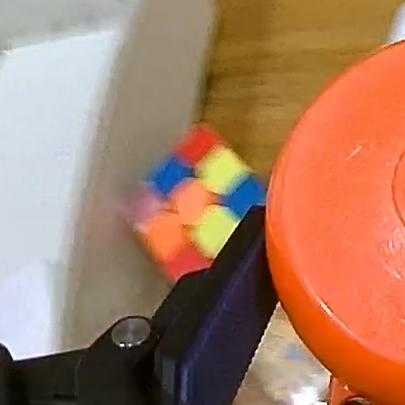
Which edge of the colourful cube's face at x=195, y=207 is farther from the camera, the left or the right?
Left
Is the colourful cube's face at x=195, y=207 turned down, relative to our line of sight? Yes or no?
No
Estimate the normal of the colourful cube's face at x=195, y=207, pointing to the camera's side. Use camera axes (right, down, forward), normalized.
x=-0.48, y=-0.38, z=-0.79
